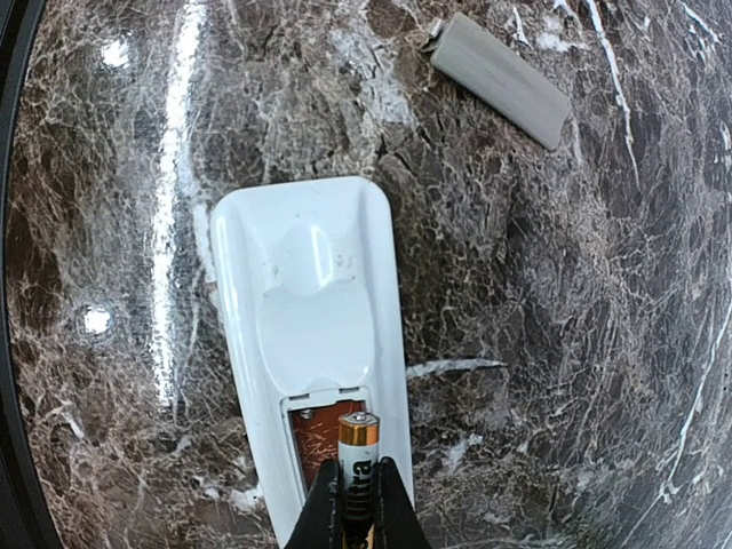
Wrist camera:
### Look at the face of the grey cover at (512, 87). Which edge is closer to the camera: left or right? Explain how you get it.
Normal (right, down, forward): [0.29, 0.17, -0.94]
Result: the left edge

